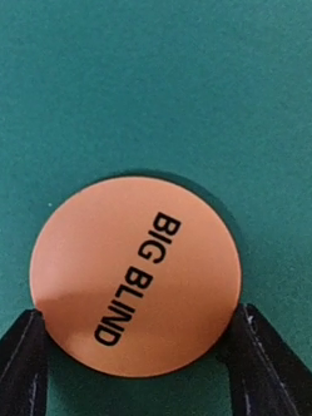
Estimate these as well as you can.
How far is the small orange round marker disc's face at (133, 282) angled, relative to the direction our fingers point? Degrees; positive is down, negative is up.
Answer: -36
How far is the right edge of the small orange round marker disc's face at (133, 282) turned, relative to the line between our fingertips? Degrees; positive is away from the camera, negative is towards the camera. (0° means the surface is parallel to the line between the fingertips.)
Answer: -1
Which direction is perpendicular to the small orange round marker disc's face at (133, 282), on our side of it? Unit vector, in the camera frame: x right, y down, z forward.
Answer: (0.03, 0.04, -1.00)
